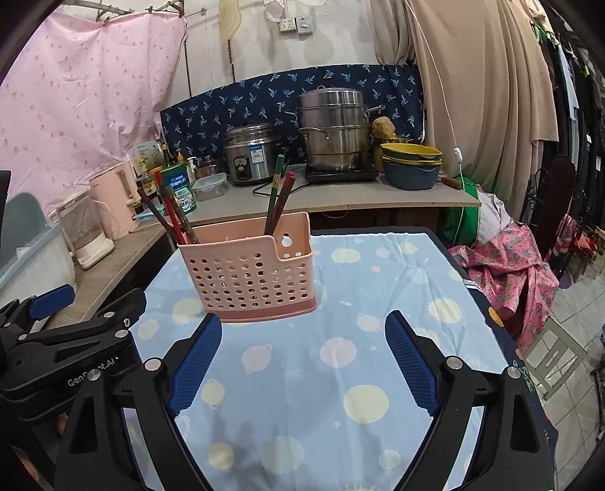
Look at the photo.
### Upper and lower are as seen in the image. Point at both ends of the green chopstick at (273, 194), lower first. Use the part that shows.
(266, 234) and (281, 154)

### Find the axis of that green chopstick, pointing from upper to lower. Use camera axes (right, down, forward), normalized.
(-0.23, 0.79, 0.56)

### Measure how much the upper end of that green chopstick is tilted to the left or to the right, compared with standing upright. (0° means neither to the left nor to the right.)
18° right

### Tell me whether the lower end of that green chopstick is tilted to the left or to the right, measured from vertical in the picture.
left

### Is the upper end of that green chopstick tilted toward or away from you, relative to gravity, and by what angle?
6° toward

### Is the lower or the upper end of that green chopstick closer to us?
upper

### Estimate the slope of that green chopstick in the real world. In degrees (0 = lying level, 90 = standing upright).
71°

